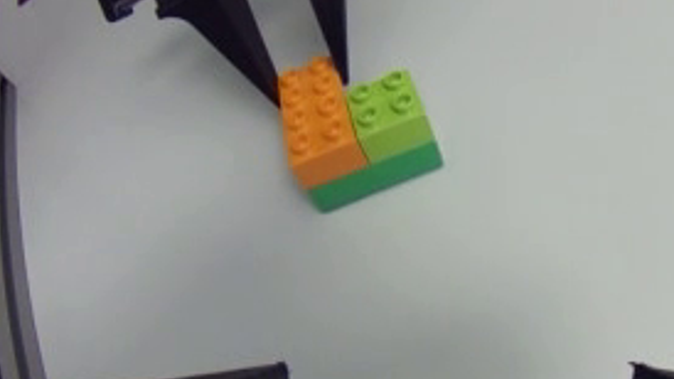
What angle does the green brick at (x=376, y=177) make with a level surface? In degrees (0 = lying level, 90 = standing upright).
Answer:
2 degrees
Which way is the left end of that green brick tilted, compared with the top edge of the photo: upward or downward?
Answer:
down
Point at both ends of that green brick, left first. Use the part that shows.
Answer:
(x=313, y=204) and (x=438, y=152)
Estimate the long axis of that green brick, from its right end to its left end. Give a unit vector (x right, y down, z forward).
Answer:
(-0.90, 0.38, 0.20)
